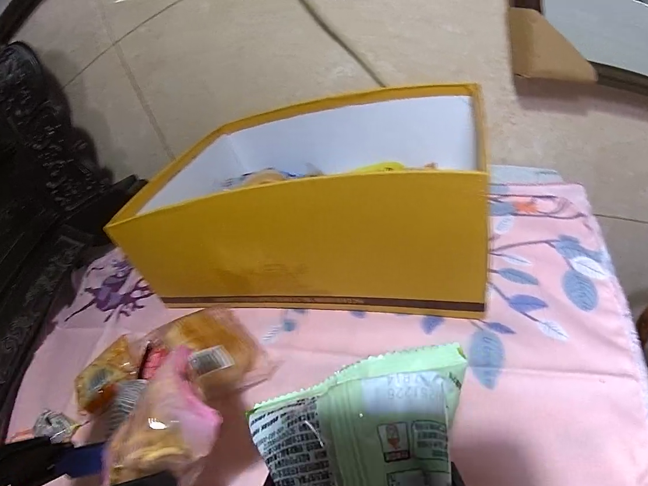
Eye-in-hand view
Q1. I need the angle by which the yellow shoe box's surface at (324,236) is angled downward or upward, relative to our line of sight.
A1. down by 41°

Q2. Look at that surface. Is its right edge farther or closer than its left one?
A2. closer

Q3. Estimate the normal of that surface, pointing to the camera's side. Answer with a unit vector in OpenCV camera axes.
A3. (-0.30, 0.64, -0.70)

